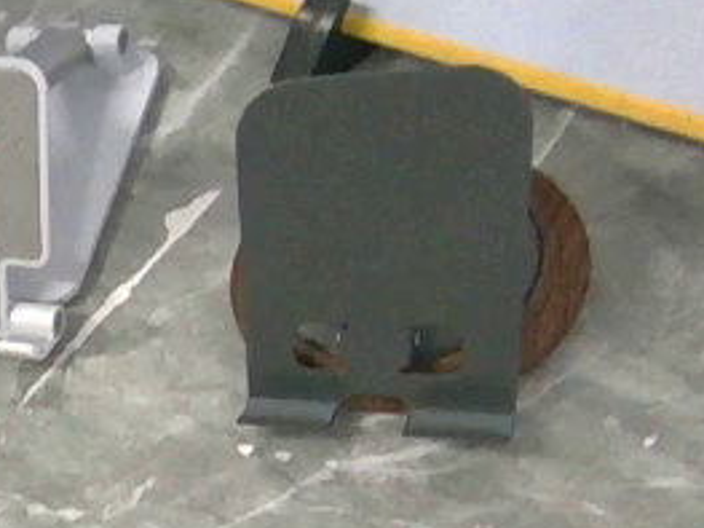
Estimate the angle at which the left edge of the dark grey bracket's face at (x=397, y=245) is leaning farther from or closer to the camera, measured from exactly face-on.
farther by 8 degrees

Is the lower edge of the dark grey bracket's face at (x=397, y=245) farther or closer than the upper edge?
farther

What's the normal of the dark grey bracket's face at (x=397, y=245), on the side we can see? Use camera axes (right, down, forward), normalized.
x=-0.16, y=0.40, z=-0.90

